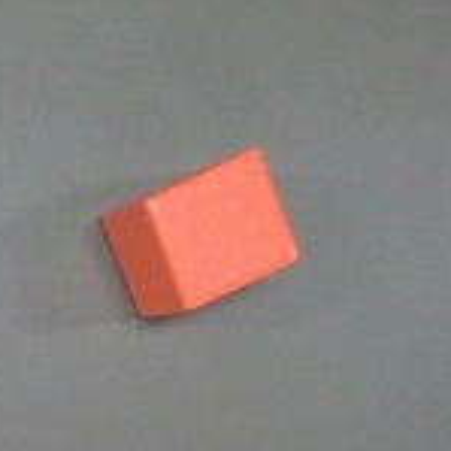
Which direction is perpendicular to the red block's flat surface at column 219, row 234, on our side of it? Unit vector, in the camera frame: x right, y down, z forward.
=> x=0.38, y=-0.15, z=-0.91
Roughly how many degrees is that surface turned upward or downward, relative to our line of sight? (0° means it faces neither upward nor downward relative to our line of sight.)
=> 9 degrees upward.
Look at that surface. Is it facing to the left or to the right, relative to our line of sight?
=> To the right.
